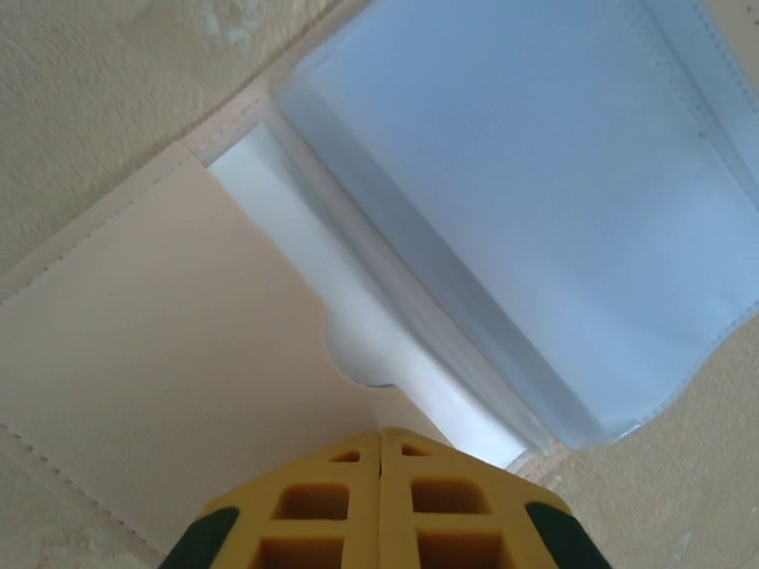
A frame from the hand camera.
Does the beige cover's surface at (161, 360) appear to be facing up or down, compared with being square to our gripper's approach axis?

up

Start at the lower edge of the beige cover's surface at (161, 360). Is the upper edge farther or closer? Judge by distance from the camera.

closer

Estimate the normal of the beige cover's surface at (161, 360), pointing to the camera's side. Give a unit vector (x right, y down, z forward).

(0.10, 0.18, -0.98)

